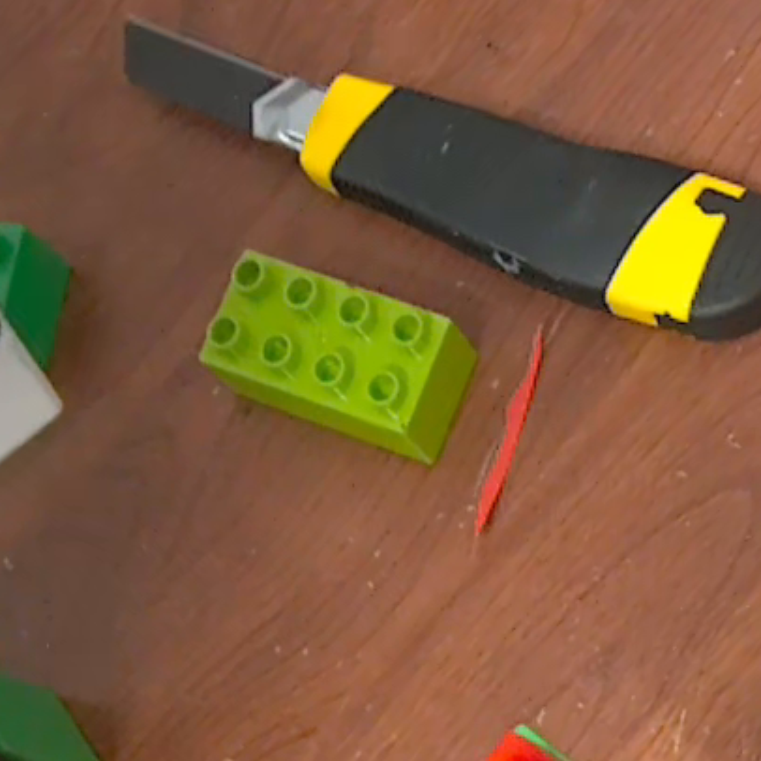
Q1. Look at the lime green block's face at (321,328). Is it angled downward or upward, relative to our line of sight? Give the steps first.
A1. Normal (right, down, forward): x=-0.41, y=-0.41, z=-0.81
Result: Up.

